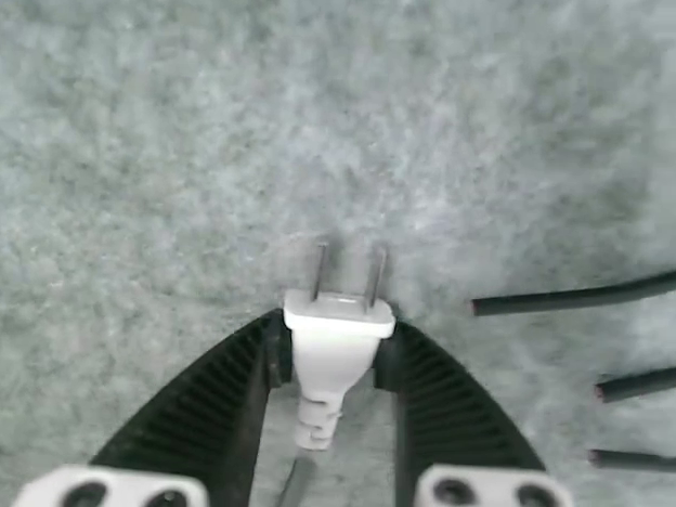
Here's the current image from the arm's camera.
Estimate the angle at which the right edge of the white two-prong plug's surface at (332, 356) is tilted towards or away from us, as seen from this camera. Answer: Away from us by 1°
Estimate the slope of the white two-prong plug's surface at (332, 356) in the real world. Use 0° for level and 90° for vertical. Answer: 6°
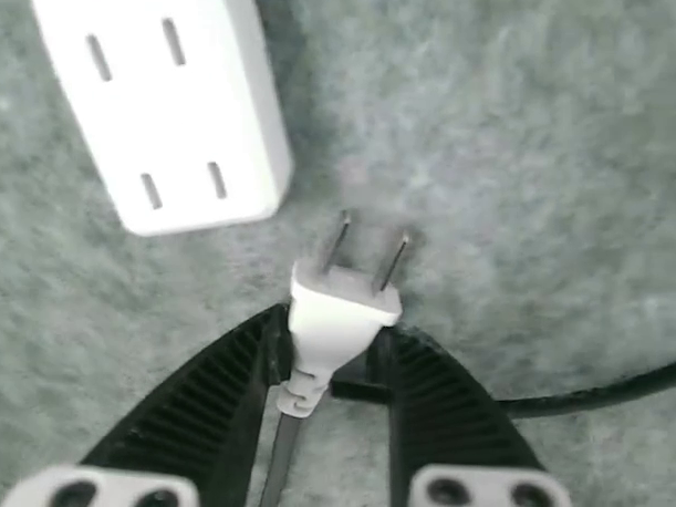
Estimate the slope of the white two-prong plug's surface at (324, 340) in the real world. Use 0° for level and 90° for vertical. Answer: 9°
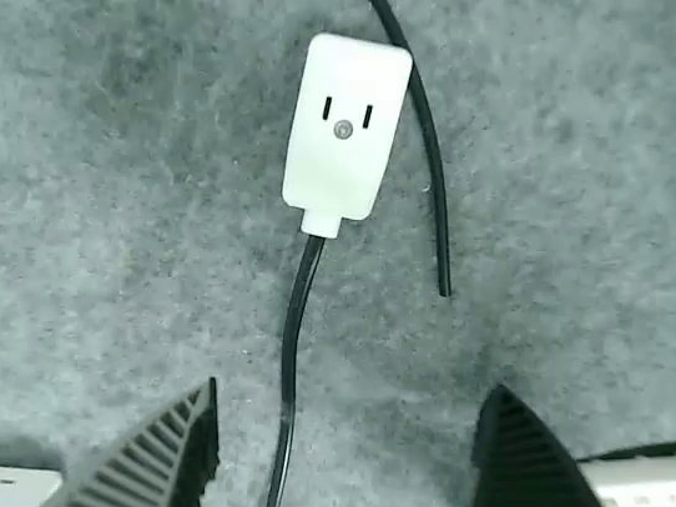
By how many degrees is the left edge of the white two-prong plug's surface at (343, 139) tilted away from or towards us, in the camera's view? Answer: Towards us by 2°
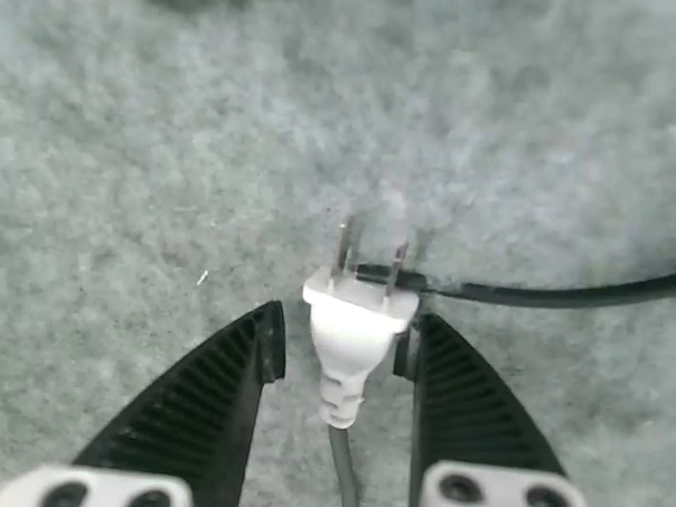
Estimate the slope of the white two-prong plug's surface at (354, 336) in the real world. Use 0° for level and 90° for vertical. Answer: 5°
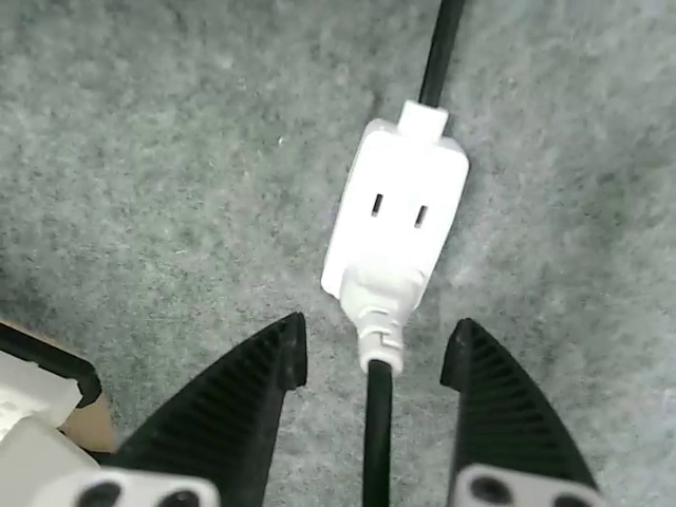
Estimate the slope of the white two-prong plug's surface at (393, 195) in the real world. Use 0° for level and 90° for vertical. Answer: 5°
